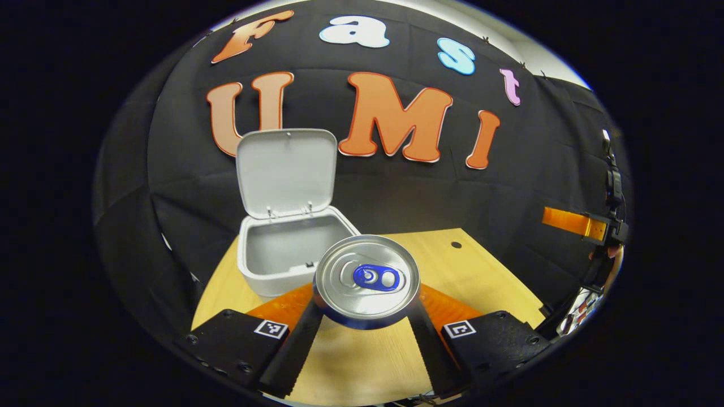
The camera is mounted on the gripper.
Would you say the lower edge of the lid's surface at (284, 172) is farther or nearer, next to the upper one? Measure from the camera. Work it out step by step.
Normal (right, down, forward): (0.49, 0.46, -0.74)
Result: farther

